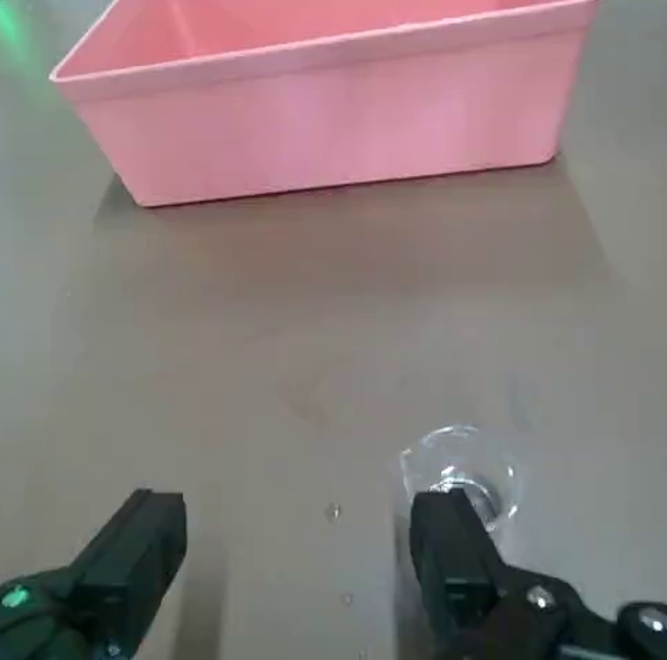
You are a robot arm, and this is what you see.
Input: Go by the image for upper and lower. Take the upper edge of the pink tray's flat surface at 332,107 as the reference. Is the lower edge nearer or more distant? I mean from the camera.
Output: more distant
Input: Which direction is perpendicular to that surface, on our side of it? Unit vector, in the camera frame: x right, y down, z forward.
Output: [-0.02, 0.82, -0.57]
